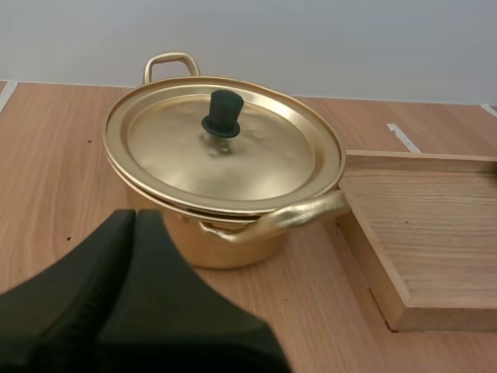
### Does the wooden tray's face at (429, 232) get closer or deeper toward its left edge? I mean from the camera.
closer

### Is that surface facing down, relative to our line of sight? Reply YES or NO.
NO

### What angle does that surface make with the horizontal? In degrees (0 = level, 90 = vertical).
0°

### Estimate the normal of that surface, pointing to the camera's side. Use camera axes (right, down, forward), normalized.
(0.18, -0.75, -0.64)

